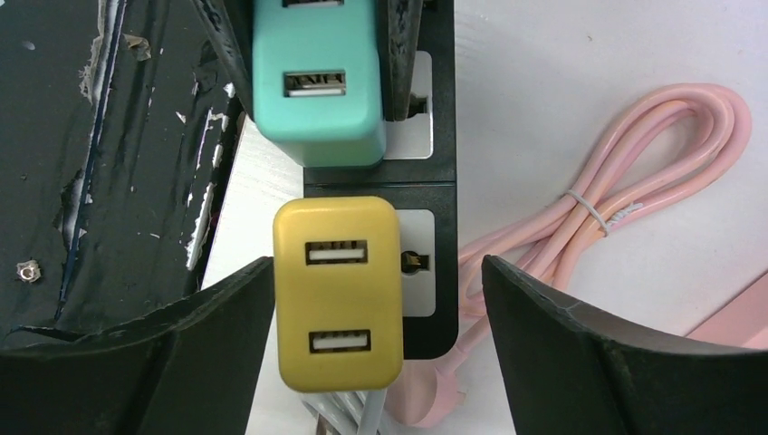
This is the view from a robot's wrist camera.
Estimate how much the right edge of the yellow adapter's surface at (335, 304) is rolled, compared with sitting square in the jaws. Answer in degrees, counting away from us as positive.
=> 2
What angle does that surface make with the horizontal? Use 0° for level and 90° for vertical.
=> 7 degrees
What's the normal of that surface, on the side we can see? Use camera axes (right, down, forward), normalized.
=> [0.05, 0.01, -1.00]
